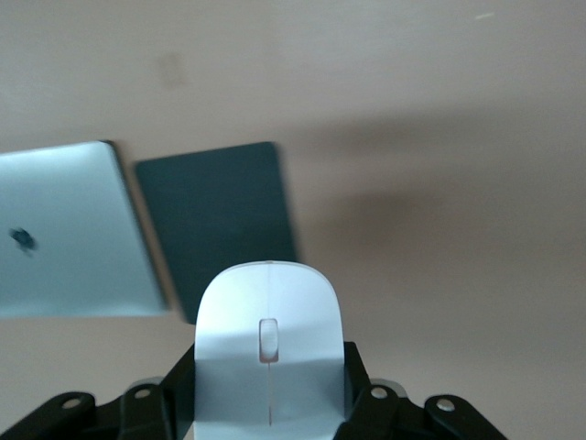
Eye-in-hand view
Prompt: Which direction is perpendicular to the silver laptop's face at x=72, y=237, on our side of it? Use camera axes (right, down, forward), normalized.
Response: [-0.18, 0.38, -0.91]

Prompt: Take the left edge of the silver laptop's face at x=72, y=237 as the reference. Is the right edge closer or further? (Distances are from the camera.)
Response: closer

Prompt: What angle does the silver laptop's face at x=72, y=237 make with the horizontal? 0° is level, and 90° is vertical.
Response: 0 deg

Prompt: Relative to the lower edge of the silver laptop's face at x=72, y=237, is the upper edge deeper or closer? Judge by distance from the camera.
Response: closer

